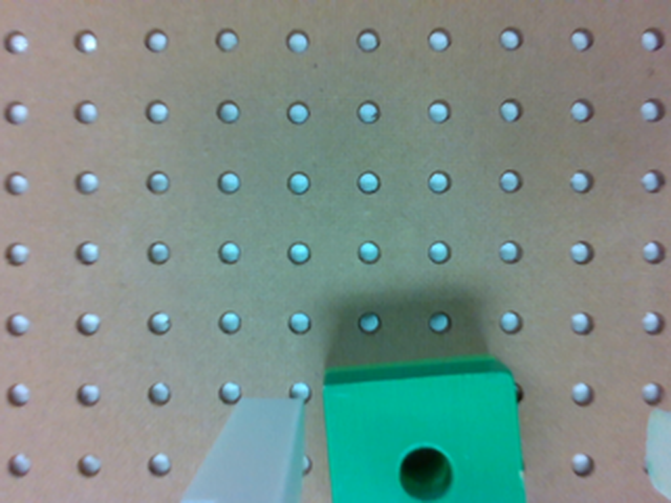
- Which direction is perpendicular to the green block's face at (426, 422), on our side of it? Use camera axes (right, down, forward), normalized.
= [0.00, -0.04, -1.00]
